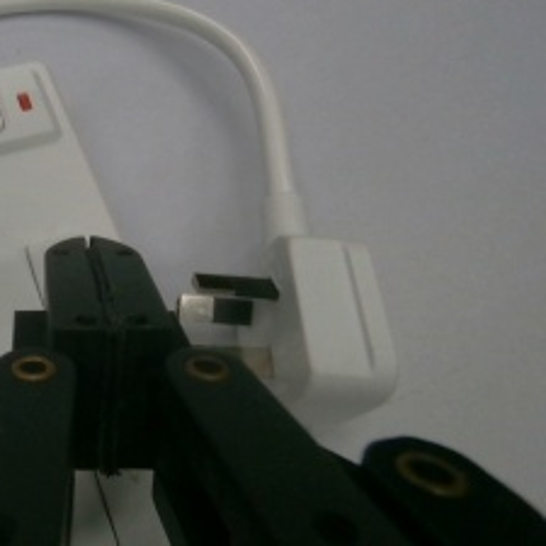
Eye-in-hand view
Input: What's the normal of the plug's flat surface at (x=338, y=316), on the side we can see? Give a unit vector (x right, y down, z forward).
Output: x=0.29, y=-0.45, z=-0.84
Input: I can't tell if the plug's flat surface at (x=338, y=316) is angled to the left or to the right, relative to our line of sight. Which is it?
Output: to the right
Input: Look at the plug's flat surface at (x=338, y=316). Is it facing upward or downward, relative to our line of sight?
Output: upward
